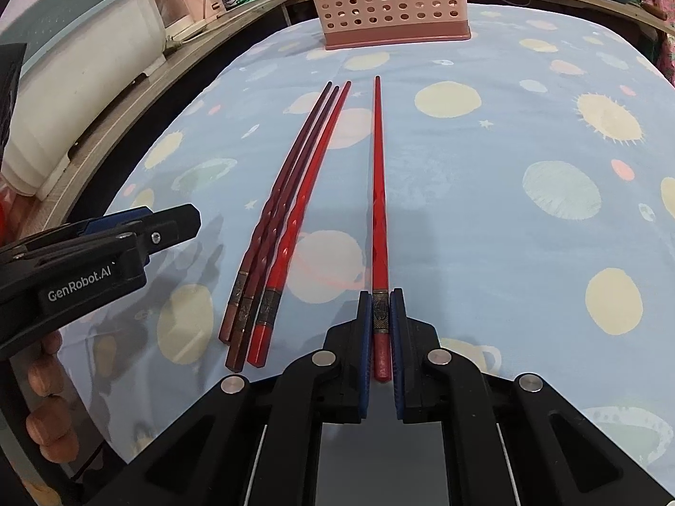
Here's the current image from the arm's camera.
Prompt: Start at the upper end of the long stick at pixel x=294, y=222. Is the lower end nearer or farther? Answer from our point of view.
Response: nearer

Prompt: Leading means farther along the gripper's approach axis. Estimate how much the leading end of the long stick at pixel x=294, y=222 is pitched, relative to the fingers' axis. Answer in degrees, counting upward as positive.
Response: 41

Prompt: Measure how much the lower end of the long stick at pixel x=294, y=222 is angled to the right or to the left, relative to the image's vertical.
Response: 18 degrees to the left

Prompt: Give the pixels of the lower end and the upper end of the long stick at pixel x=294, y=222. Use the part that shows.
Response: x=255, y=366 and x=349, y=82

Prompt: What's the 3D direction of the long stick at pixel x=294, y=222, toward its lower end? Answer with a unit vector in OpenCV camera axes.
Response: [-0.19, 0.87, -0.46]

